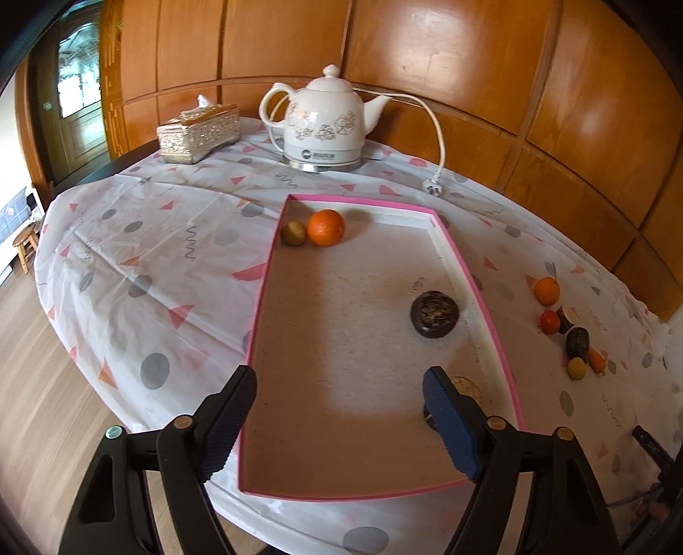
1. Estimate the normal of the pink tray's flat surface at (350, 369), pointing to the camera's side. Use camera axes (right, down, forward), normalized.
(0.13, -0.70, -0.70)
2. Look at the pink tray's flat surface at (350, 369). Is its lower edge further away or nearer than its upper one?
Nearer.
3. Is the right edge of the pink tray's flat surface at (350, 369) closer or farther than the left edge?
Farther.
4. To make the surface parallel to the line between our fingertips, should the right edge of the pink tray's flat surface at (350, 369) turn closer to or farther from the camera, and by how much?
Turn it closer to the camera by 6 degrees.
